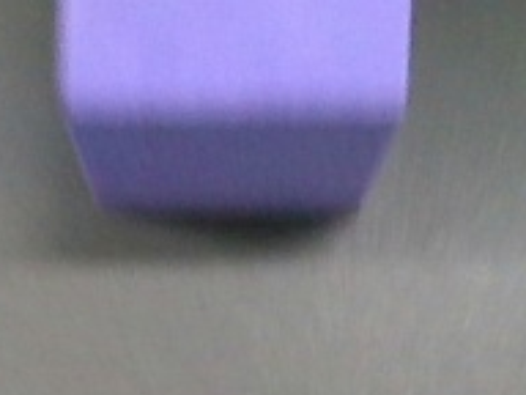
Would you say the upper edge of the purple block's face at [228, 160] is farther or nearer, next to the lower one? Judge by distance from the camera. Nearer.
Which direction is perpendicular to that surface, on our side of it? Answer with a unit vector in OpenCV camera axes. x=0.00, y=0.92, z=-0.40
